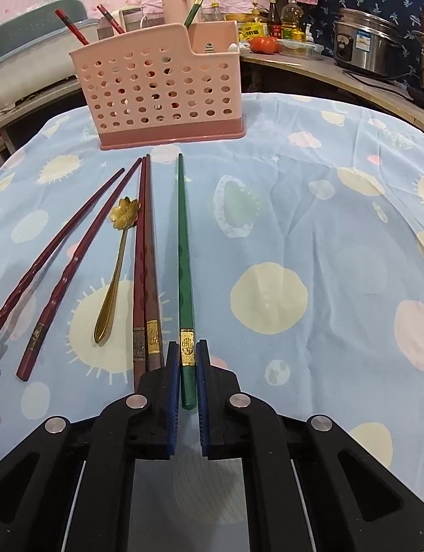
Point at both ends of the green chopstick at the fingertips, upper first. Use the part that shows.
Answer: (180, 154) and (190, 410)
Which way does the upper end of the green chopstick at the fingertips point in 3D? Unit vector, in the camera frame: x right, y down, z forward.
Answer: [-0.09, -0.78, 0.62]
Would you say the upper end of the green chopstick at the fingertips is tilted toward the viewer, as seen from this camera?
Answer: No
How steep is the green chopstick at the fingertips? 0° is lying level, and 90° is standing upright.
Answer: 3°
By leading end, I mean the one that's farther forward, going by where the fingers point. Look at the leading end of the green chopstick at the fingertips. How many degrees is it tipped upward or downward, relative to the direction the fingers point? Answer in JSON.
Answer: {"direction": "up", "degrees": 38}
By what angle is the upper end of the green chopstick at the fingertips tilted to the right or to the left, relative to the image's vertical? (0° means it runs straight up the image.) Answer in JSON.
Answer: {"direction": "left", "degrees": 2}
